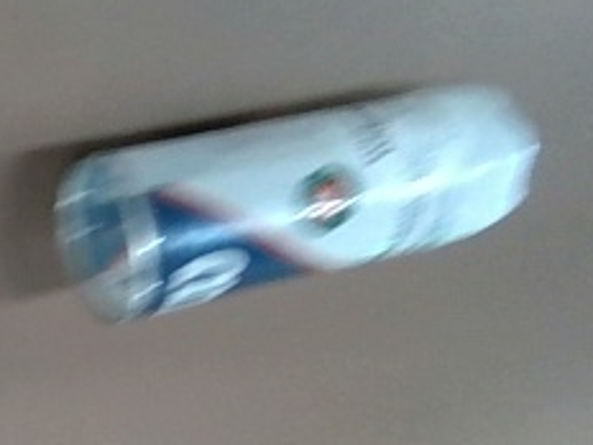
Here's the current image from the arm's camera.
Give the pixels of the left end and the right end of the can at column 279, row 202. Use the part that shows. column 57, row 252 and column 538, row 144
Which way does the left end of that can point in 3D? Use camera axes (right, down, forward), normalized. (-0.79, 0.17, -0.59)
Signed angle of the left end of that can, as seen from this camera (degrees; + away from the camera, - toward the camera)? -37
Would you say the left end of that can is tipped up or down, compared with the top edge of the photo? down
